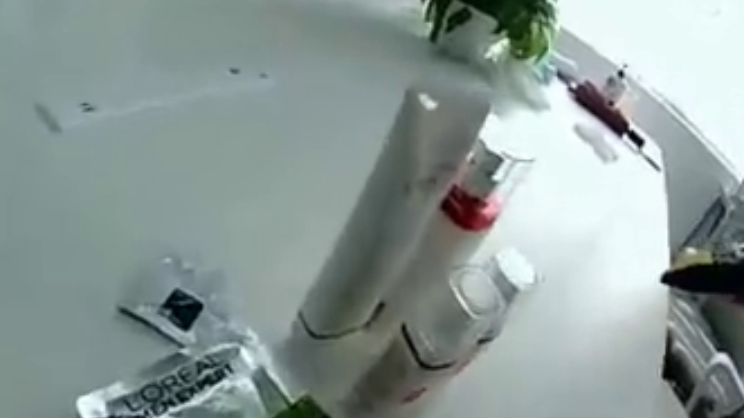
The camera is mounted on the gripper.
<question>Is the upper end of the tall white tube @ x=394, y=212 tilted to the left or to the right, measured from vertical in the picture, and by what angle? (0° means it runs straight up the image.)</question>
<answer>Right by 29 degrees</answer>
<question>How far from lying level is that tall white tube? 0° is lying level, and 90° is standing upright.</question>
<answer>87 degrees</answer>
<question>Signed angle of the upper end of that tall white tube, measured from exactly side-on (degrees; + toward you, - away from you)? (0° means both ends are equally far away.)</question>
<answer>33</answer>
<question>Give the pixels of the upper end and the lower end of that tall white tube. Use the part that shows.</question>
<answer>x=462, y=80 and x=319, y=340</answer>
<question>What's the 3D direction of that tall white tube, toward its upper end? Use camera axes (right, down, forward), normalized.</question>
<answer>x=0.40, y=-0.76, z=-0.51</answer>
